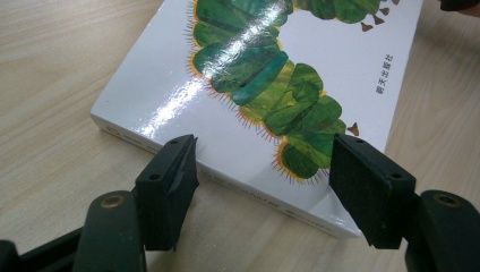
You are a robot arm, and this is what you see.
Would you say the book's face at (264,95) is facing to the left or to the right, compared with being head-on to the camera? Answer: to the right
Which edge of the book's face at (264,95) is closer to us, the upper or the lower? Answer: the lower edge
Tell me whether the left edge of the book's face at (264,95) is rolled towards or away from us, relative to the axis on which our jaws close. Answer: towards us
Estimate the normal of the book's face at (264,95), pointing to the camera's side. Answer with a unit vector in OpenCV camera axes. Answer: x=0.16, y=-0.35, z=-0.92
